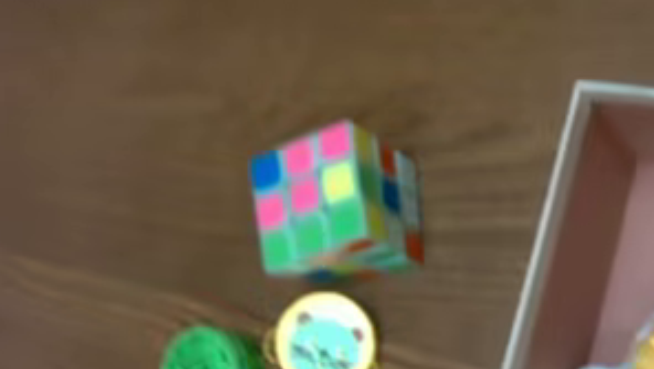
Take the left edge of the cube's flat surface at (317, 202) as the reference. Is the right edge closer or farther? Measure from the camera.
closer
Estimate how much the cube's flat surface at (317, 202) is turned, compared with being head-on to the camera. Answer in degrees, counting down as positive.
-14
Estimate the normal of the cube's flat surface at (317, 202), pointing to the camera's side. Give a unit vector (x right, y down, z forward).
(-0.58, -0.22, -0.79)
